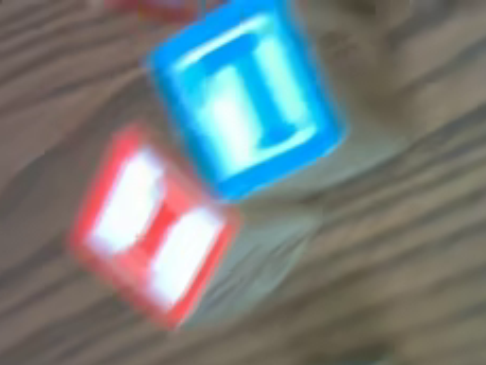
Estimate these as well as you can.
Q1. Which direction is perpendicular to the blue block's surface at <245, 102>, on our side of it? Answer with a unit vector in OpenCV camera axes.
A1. x=-0.62, y=0.12, z=-0.78

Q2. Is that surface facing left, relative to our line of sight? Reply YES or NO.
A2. YES

